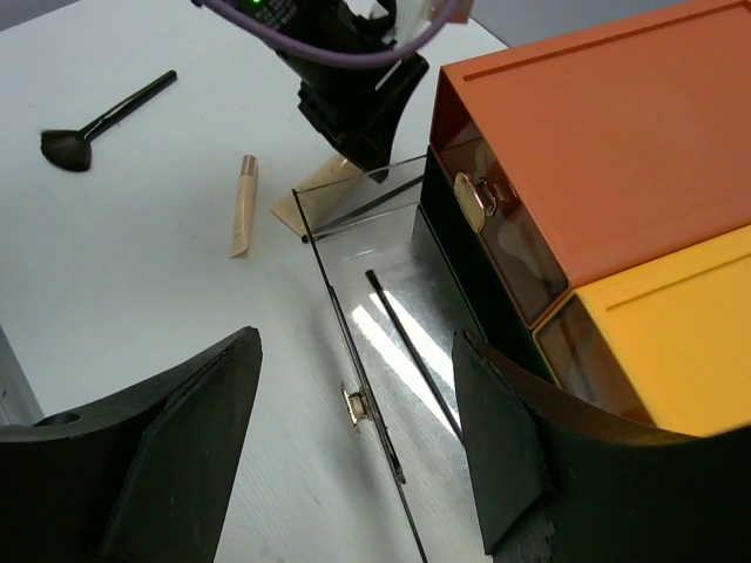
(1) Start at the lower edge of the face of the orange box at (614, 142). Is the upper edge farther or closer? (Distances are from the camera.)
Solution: farther
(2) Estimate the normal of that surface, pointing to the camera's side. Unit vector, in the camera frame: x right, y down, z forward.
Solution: x=0.00, y=-0.42, z=-0.91
